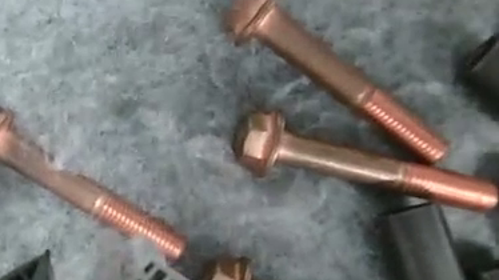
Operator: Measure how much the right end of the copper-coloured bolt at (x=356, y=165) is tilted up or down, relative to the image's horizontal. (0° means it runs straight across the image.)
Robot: 14° down.
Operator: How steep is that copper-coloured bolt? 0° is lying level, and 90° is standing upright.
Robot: 4°.
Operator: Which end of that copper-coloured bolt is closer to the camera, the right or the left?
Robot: Left.
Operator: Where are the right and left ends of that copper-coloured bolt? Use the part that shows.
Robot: (x=497, y=201) and (x=236, y=134)
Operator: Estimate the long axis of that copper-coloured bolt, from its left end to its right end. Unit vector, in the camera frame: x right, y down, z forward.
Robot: (0.94, 0.26, 0.22)
